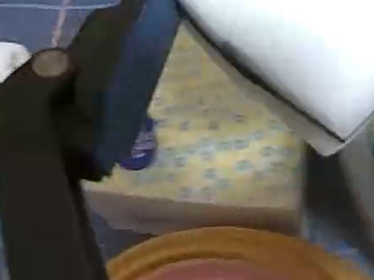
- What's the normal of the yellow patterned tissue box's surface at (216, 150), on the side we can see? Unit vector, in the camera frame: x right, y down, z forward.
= x=-0.24, y=-0.47, z=-0.85
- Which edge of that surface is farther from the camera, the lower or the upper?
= Upper
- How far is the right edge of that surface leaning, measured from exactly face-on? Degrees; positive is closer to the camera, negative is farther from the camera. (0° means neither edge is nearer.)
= 13
